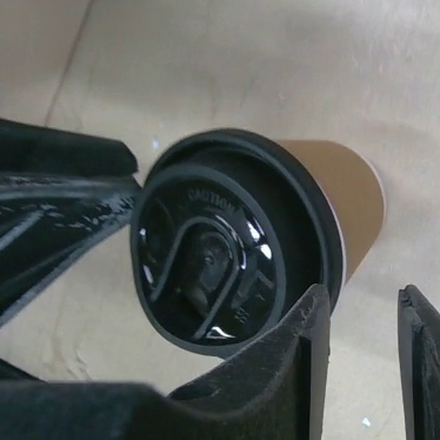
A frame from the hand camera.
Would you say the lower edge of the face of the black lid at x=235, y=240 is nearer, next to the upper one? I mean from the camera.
no
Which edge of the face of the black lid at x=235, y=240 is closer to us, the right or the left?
the right edge
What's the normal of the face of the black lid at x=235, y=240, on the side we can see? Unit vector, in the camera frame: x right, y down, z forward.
x=-0.62, y=0.21, z=-0.76
